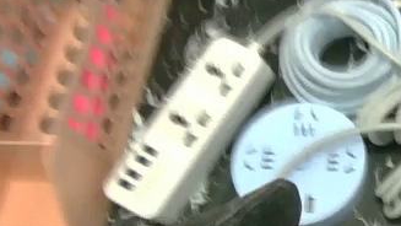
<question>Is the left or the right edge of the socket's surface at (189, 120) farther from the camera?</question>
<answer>left</answer>
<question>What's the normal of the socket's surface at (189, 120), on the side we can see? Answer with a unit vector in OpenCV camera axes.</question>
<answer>x=-0.43, y=-0.34, z=-0.84</answer>
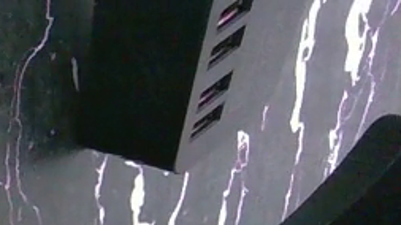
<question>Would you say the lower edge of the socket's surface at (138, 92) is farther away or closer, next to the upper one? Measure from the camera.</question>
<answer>farther away</answer>
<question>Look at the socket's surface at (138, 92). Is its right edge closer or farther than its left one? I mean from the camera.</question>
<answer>closer</answer>
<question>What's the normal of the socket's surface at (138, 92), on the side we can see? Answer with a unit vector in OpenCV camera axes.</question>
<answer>x=-0.53, y=0.38, z=-0.76</answer>
